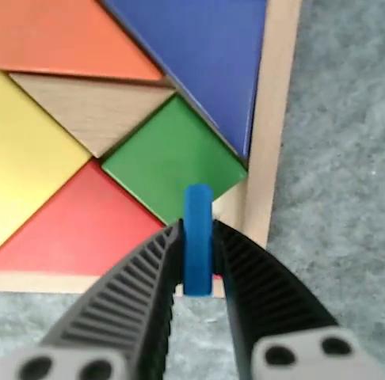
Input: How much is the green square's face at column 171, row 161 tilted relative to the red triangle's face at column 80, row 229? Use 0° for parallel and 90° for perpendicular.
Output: 4°.
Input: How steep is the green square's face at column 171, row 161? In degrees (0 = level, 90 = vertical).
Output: 4°.
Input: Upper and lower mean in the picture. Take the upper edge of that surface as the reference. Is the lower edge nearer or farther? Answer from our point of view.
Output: Farther.
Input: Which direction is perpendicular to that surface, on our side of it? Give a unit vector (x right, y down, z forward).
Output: (-0.02, 0.40, -0.92)
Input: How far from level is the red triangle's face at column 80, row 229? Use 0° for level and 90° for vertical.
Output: 0°.
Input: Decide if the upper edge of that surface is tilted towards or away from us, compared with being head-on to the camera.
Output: Towards.
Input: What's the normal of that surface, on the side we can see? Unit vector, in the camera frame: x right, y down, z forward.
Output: (-0.04, 0.46, -0.89)
